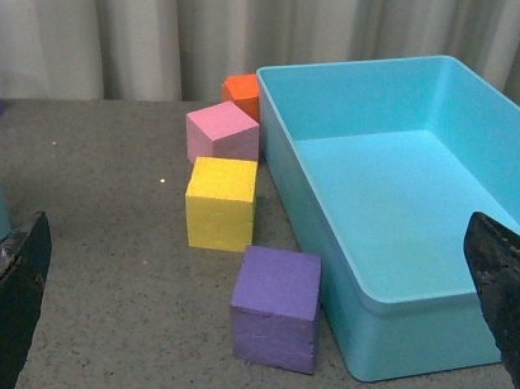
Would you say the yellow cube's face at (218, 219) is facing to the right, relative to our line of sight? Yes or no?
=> No.
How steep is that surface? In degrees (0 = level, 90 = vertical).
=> 90 degrees.
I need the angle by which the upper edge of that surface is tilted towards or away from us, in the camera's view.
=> 43 degrees towards.
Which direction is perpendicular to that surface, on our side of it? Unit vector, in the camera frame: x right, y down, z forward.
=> x=-0.10, y=0.64, z=-0.76
